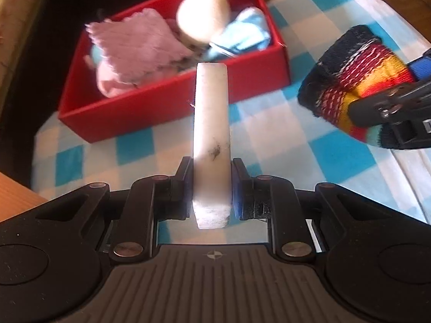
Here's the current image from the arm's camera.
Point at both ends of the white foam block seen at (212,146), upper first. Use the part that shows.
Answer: (209,63) and (214,229)
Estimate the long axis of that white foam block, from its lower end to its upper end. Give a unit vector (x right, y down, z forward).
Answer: (-0.03, -0.92, 0.39)
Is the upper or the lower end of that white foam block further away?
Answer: Upper
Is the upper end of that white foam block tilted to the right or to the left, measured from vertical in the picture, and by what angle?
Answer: Left by 2 deg
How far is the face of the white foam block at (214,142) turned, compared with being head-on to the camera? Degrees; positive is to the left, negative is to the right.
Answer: -4
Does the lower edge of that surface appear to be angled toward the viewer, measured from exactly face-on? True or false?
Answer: True
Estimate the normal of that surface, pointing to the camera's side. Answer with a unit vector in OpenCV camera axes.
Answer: (0.07, -0.39, -0.92)
